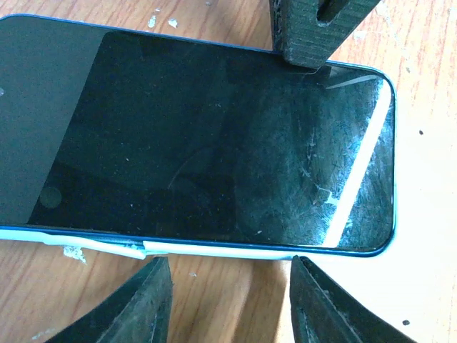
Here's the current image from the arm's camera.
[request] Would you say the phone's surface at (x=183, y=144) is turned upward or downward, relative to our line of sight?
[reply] up
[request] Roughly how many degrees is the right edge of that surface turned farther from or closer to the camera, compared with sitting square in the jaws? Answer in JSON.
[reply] {"direction": "farther", "degrees": 8}
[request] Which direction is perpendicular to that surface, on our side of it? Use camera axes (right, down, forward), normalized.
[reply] x=0.12, y=-0.19, z=-0.97
